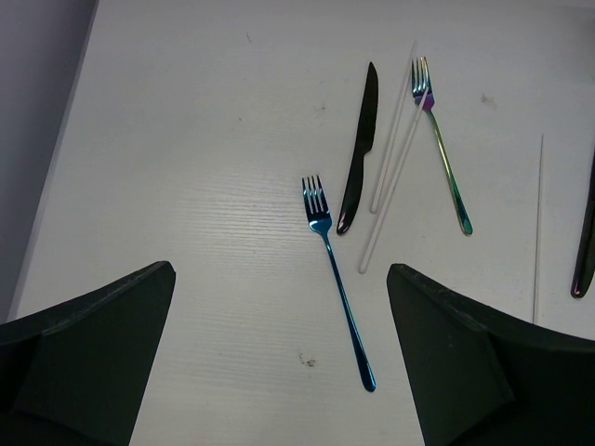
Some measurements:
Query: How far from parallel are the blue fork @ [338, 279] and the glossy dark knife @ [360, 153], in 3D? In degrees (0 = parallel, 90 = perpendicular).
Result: 28°
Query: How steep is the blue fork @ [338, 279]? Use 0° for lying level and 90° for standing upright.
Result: 1°
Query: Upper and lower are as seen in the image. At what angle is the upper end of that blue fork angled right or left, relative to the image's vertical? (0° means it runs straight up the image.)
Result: Left by 17°
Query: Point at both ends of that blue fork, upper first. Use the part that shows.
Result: [307, 177] and [371, 391]
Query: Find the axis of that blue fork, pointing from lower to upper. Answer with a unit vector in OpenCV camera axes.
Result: (-0.26, -0.93, 0.25)
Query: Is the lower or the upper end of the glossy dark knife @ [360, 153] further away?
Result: The upper end
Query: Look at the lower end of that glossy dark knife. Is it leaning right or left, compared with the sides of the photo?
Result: Left
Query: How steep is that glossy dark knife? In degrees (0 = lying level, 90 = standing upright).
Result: 0°
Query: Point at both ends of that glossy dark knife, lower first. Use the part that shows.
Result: [343, 235] and [377, 63]
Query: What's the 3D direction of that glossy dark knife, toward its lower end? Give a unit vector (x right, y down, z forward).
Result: (-0.22, 0.93, -0.29)
